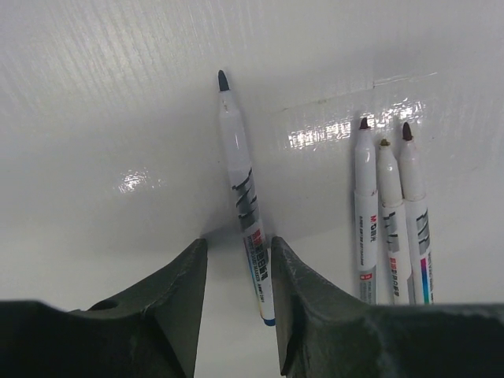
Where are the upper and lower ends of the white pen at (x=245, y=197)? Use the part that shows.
(x=219, y=71) and (x=272, y=325)

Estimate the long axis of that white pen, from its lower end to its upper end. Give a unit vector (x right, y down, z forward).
[-0.17, -0.89, -0.42]

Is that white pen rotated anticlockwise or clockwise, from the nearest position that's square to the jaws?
anticlockwise

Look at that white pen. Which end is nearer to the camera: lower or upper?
upper

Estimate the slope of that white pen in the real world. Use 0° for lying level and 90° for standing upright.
4°

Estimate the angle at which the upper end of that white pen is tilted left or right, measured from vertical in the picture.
12° left

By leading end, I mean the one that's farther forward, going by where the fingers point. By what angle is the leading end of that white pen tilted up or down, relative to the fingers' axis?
68° up

